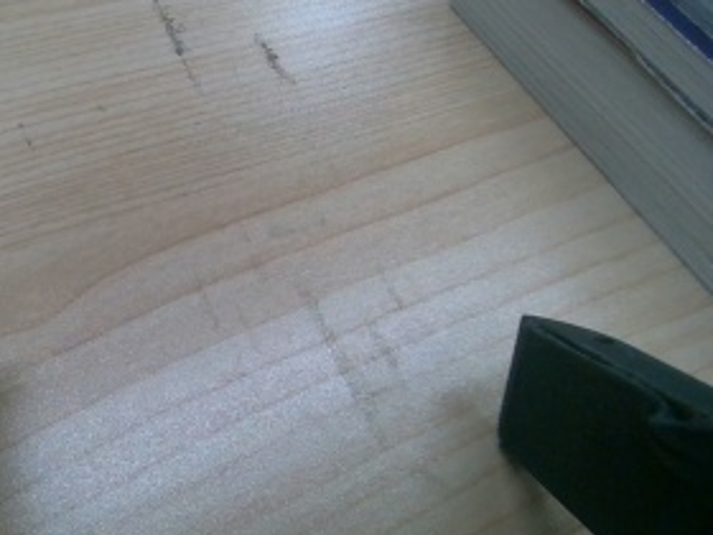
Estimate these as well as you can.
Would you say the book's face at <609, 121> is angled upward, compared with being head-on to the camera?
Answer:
No
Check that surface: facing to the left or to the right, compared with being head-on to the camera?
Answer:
Left
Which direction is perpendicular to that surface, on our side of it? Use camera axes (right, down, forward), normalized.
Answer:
(-0.84, 0.30, -0.45)
